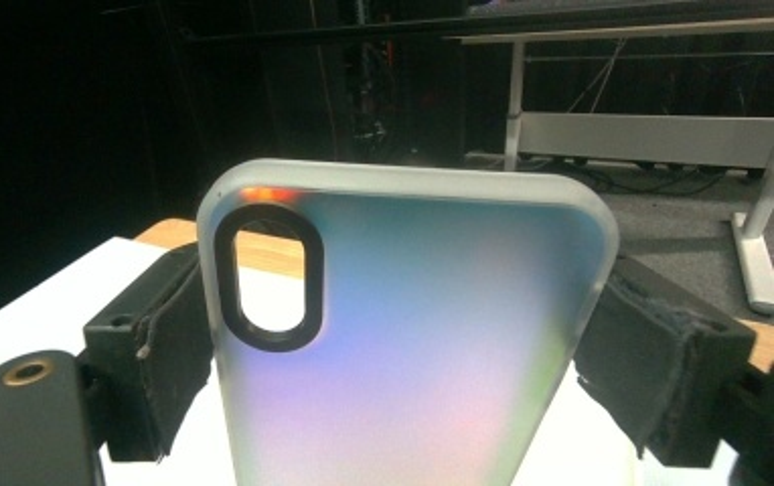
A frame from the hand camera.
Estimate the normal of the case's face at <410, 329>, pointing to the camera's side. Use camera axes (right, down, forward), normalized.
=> (0.06, 0.48, -0.88)
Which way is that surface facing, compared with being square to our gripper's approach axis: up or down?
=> down
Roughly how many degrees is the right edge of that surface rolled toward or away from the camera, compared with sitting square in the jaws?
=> toward by 2 degrees
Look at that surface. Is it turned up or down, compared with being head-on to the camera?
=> down
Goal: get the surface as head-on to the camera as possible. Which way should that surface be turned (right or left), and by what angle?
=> turn it left by 7 degrees
